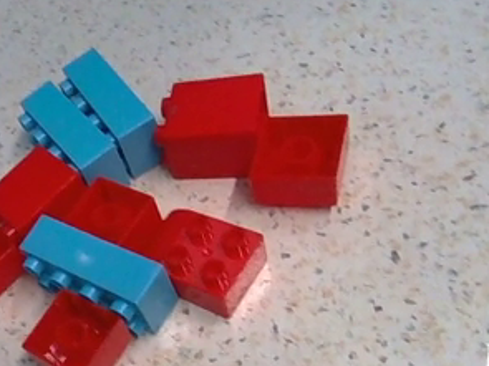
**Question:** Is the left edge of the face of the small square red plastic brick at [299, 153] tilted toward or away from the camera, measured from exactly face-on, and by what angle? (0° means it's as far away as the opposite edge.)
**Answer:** away from the camera by 8°

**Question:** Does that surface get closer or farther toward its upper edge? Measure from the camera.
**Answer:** farther

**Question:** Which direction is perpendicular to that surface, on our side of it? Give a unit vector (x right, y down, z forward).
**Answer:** (-0.16, -0.53, -0.83)

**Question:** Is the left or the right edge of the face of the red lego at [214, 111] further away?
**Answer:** the left edge

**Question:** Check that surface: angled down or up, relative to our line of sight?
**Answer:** up

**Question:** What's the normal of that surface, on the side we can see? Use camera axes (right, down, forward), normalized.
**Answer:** (-0.14, -0.56, -0.82)

